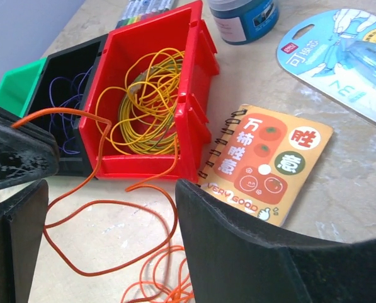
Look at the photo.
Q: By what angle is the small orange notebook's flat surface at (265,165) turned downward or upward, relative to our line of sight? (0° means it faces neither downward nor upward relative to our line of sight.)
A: upward by 23°
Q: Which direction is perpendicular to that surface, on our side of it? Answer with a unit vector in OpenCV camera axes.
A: [-0.31, -0.42, -0.85]
